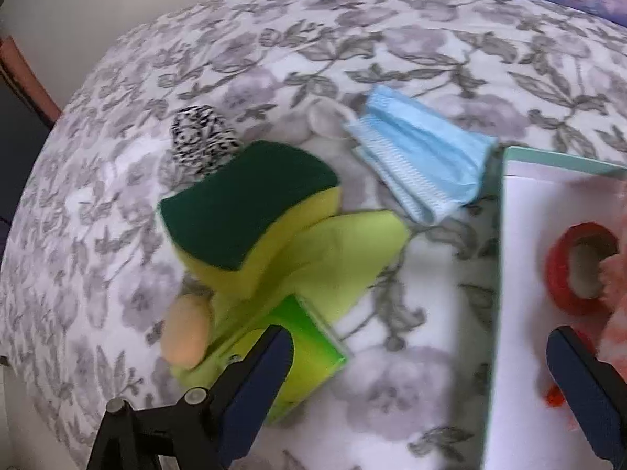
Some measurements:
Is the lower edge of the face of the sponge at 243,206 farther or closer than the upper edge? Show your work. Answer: Normal (right, down, forward): (-0.02, -0.63, -0.78)
Result: closer
